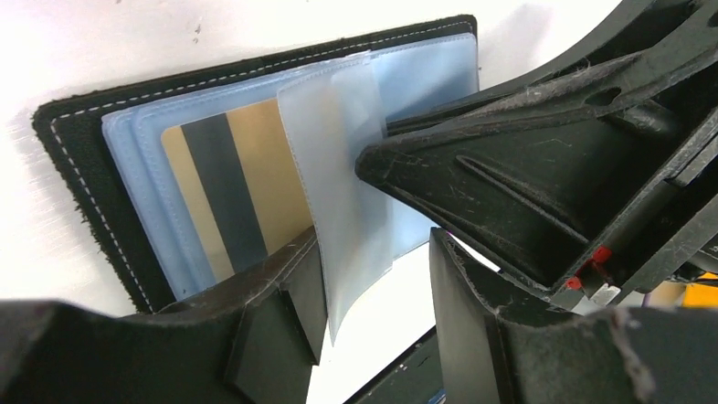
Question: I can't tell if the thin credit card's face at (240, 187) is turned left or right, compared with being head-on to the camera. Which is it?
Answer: right

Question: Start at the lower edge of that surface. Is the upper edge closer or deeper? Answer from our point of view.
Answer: closer

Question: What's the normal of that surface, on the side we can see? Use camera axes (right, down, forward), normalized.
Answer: (0.57, 0.36, -0.74)

